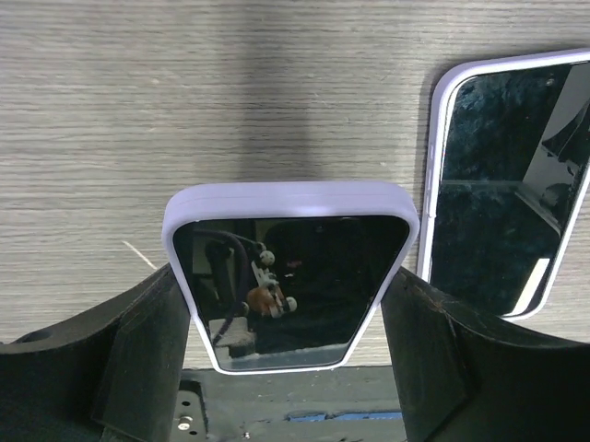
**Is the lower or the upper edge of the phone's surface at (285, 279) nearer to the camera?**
The upper edge

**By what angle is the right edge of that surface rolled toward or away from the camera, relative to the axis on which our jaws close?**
Away from the camera by 4 deg

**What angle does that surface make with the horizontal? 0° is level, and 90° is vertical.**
18 deg

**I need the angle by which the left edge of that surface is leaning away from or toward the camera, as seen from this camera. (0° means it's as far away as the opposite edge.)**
Toward the camera by 6 deg

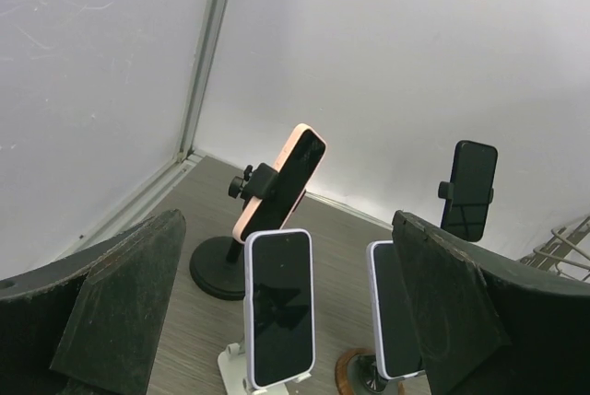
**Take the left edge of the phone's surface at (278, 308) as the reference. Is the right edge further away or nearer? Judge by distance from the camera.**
Further away

